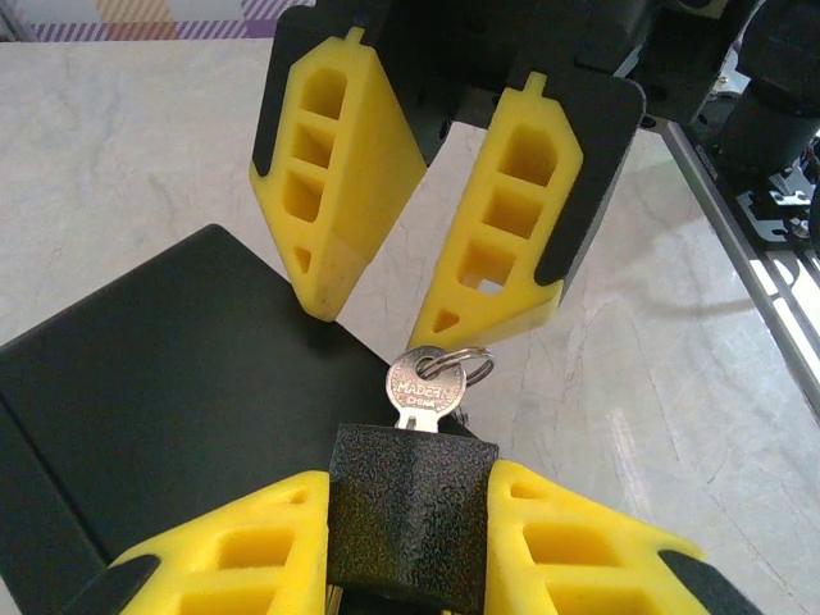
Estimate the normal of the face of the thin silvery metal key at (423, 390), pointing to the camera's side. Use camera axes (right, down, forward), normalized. x=-0.03, y=-0.51, z=-0.86
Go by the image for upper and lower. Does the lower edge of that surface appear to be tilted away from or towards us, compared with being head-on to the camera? Towards us
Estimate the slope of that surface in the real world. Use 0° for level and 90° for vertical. 6°
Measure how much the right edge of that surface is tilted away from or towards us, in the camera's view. 0°
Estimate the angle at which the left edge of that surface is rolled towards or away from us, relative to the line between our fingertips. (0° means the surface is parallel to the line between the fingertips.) Away from us by 2°
